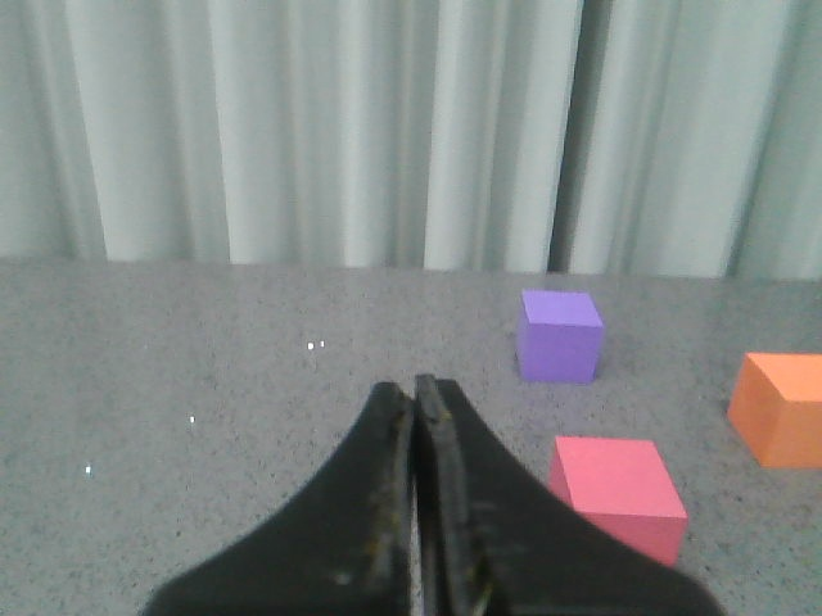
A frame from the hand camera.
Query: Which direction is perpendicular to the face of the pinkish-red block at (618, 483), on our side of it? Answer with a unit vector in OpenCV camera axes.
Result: x=0.02, y=-0.87, z=-0.49
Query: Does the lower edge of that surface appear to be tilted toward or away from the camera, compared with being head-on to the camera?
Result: Toward the camera
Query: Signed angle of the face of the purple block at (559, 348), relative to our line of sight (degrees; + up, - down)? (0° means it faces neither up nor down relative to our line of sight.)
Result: -35
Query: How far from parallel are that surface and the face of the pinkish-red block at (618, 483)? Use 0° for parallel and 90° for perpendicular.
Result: 89 degrees
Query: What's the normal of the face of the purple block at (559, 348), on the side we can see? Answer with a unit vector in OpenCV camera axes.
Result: x=-0.04, y=0.51, z=-0.86
